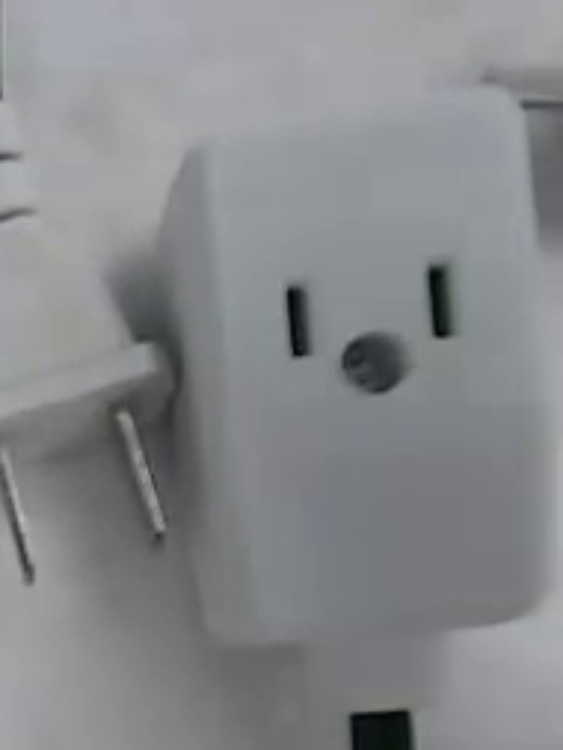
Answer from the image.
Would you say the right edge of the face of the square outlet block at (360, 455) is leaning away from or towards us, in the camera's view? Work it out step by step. Normal (right, down, forward): (0.24, -0.17, -0.96)
Result: away
